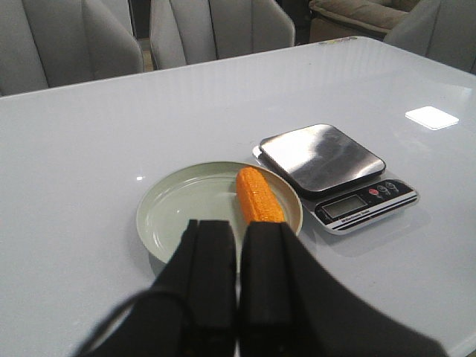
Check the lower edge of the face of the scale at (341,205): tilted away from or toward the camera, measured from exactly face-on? Toward
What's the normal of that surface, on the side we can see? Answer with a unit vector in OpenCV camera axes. (0.05, -0.73, -0.68)
